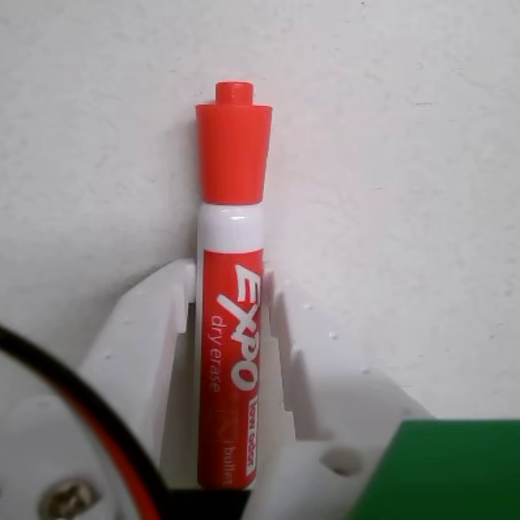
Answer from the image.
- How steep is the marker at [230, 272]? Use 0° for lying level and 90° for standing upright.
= 1 degree
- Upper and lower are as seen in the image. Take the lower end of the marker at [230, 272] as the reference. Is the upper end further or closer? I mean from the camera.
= Closer
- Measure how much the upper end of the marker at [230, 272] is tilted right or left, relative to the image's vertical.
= 1 degree right
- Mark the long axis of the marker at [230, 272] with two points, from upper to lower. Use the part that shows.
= [233, 82] and [227, 488]
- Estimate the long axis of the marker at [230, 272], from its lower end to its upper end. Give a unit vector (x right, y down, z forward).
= [0.03, -0.96, -0.28]
